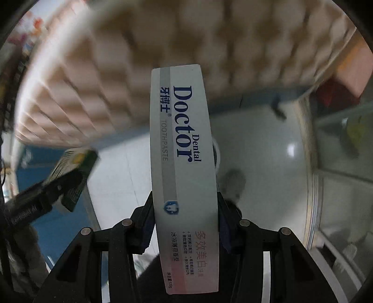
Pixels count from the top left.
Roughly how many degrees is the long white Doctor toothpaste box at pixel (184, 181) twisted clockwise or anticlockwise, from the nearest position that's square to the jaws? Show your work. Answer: Ends: upper (178, 65); lower (191, 295)
Axis, lower to upper (right, down, forward): (-0.05, -0.98, 0.21)
Fingers: (0.00, -0.22, 0.97)
Result: anticlockwise by 4 degrees
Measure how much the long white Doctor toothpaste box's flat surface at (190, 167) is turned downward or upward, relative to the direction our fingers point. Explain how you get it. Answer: Normal (right, down, forward): (0.02, -0.21, -0.98)
Fingers: (0.00, -0.22, 0.97)
Result: upward by 25 degrees
